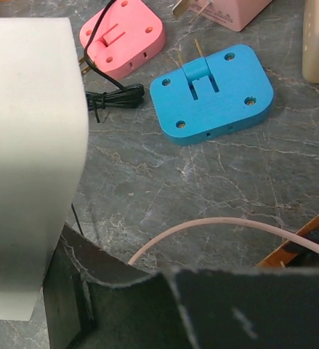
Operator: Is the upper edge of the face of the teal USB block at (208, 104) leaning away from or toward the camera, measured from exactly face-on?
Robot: away from the camera
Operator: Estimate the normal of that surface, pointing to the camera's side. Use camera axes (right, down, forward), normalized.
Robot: x=-0.19, y=-0.29, z=-0.94
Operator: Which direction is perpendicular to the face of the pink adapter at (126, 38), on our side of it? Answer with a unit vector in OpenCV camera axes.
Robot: x=-0.20, y=-0.26, z=-0.95
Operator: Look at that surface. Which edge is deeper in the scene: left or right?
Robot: the left edge
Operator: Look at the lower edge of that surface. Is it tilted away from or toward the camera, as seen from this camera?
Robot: toward the camera
